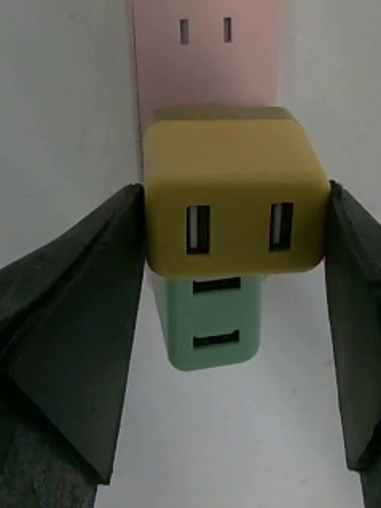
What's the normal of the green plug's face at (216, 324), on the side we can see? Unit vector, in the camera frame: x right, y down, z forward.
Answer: [0.16, 0.55, -0.82]
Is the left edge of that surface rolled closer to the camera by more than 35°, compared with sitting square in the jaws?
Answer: No.
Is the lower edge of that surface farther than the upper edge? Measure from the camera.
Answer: Yes.
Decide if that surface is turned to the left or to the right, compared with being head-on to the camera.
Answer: Right.
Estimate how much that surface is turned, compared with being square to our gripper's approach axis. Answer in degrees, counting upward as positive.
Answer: 27
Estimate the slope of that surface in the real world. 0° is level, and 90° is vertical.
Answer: 1°.
